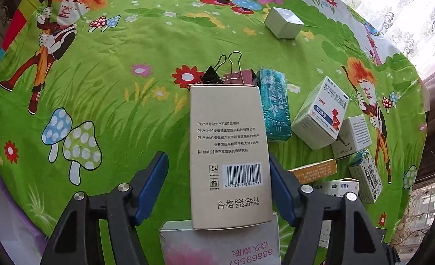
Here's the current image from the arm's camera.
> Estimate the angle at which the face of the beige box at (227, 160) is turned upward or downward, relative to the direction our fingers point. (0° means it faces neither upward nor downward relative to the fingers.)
39 deg up
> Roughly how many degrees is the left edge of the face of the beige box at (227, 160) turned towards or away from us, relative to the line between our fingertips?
4 deg towards
